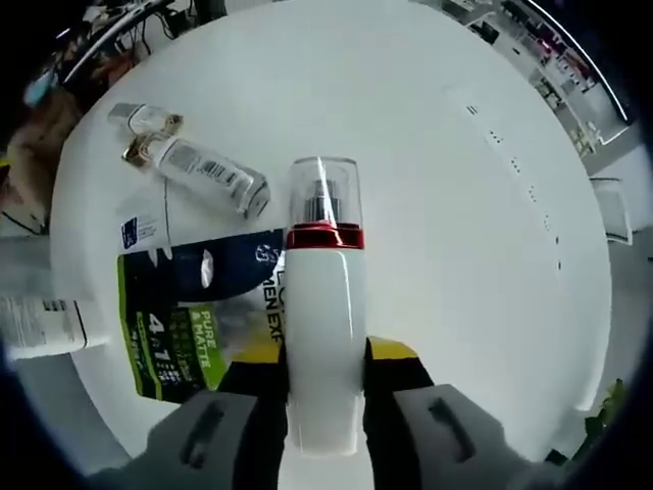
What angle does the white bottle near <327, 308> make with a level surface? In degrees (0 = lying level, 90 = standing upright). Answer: 3°
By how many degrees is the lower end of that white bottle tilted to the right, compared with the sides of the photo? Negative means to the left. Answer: 0
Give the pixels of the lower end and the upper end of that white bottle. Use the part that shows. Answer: <326, 455> and <326, 156>
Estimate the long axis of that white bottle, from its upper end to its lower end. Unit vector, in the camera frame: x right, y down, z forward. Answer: (0.00, 0.97, -0.23)
